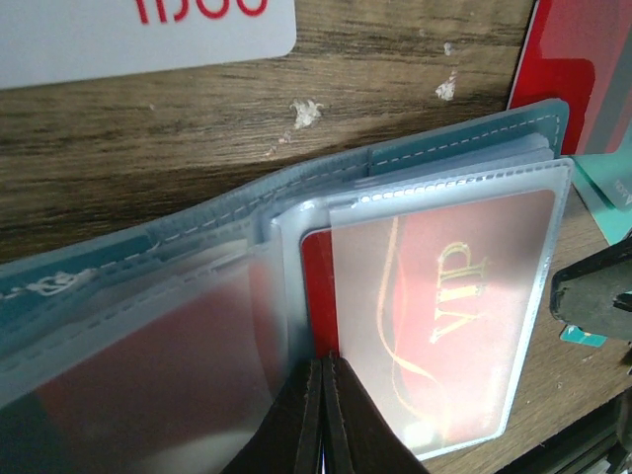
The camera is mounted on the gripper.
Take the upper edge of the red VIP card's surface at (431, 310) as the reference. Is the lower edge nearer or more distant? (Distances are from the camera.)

more distant

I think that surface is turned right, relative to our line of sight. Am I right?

yep

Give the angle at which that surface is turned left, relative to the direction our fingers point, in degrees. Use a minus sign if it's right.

-11

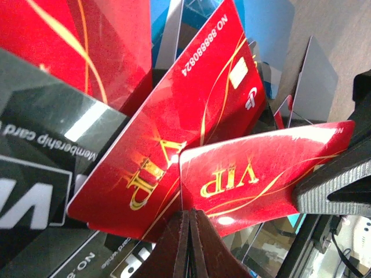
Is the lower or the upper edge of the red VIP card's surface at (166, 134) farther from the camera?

lower

